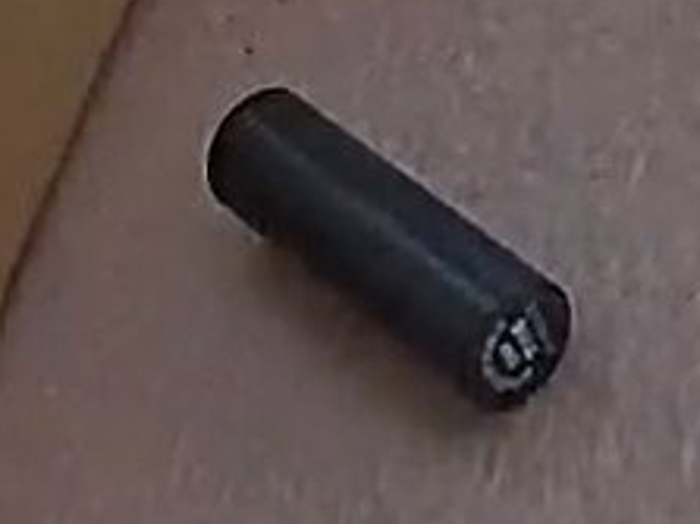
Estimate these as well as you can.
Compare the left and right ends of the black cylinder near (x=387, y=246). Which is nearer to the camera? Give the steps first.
Ends: left (x=225, y=115); right (x=553, y=374)
Axis, right to left (right, down, forward): x=-0.61, y=-0.47, z=0.64
Result: Right

